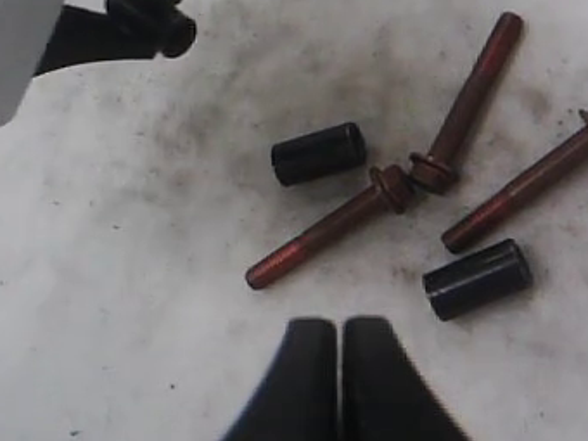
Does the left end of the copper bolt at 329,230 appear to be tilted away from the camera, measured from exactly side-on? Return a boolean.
true

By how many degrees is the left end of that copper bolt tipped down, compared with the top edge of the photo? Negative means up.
34

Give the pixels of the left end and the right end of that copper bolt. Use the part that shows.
249,285 and 407,177

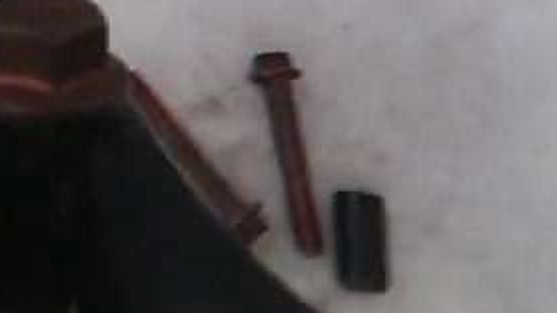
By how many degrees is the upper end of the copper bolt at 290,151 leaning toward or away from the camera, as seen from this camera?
5° away

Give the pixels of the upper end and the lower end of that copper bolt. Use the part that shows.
270,53 and 312,256

